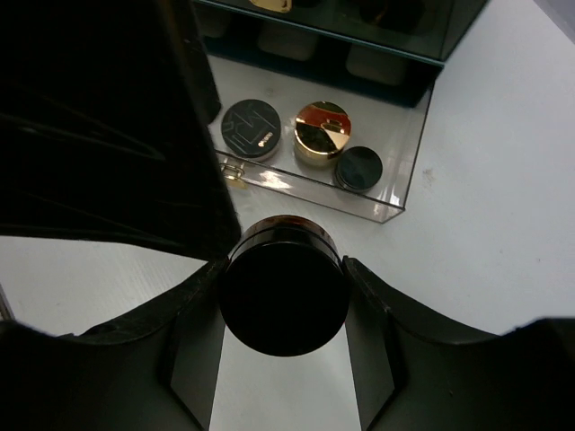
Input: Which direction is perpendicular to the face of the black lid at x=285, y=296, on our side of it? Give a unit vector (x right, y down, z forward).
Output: [0.02, 0.25, -0.97]
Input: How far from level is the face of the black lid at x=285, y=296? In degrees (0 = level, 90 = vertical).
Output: 27°
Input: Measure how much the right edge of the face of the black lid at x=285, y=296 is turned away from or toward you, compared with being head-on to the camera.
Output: away by 1°
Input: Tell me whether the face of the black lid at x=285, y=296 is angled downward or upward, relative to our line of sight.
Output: down
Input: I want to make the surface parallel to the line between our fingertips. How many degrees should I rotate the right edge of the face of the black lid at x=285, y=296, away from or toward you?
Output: turn it toward me by 2°
